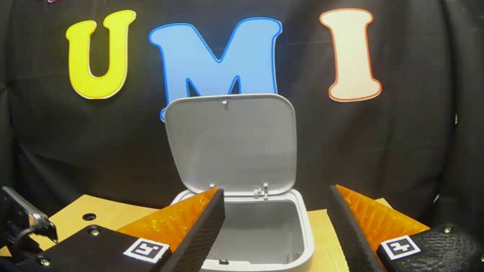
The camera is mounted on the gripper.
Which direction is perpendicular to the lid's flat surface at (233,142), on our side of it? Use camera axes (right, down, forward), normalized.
[-0.03, 0.44, -0.90]

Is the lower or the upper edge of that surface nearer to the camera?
upper

